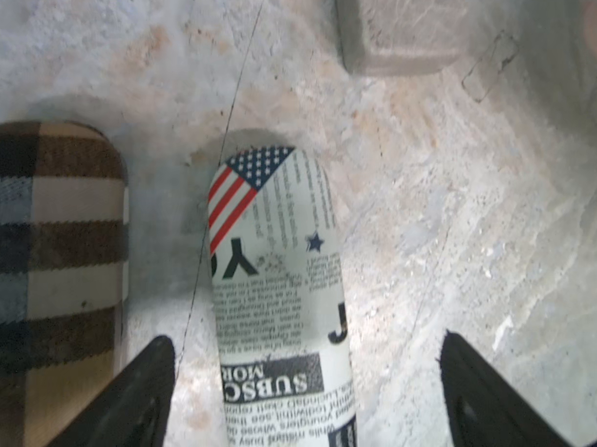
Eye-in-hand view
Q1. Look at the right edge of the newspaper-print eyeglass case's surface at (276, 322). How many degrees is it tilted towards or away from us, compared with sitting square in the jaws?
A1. away by 3 degrees

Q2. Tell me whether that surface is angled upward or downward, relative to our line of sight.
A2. down

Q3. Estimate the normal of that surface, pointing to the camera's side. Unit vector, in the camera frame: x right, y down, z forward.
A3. x=0.03, y=0.11, z=-0.99

